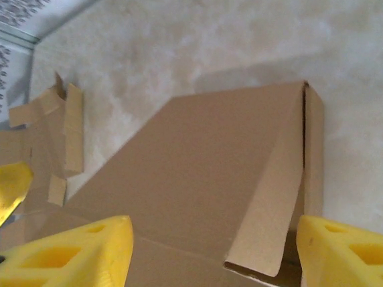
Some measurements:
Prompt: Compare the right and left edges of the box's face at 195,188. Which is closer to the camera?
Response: the right edge

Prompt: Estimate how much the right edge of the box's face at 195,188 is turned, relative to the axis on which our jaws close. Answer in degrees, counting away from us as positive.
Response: -21

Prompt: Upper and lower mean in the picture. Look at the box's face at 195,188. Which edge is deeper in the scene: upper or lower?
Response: the upper edge

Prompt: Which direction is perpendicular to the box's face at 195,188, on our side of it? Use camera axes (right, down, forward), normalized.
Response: x=-0.40, y=-0.76, z=-0.52

